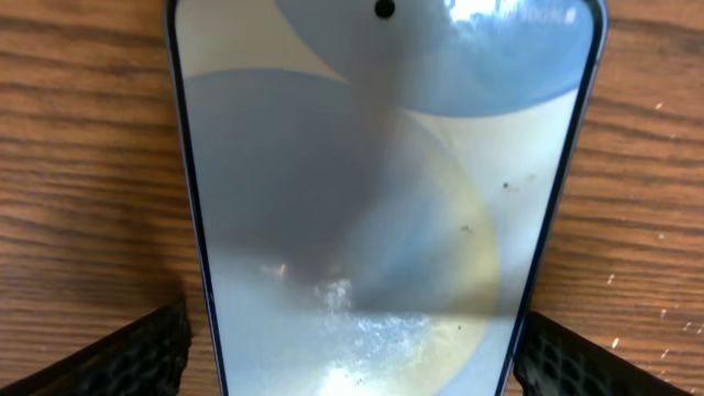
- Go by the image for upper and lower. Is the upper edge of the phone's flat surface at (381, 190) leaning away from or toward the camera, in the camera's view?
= Toward the camera
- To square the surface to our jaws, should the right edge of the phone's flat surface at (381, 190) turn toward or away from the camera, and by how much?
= Turn it 1° away from the camera
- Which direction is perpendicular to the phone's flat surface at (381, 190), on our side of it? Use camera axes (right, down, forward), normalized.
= x=-0.03, y=0.39, z=-0.92
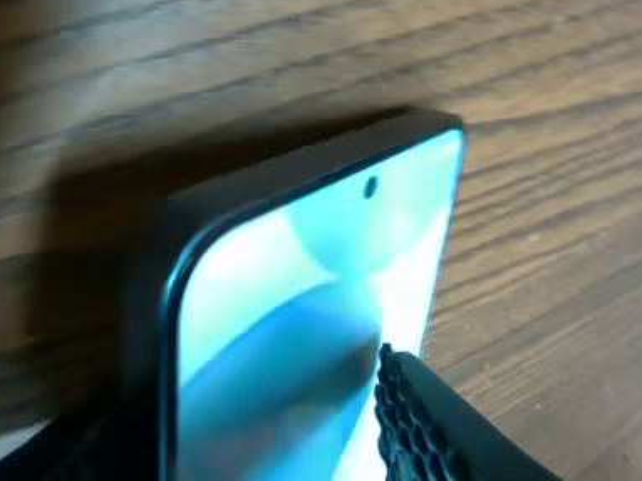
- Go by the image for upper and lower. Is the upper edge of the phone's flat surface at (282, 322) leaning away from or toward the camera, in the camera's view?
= Toward the camera
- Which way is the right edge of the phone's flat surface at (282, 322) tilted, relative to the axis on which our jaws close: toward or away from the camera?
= Away from the camera
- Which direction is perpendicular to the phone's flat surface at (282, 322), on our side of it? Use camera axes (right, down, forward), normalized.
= x=0.69, y=0.35, z=-0.64
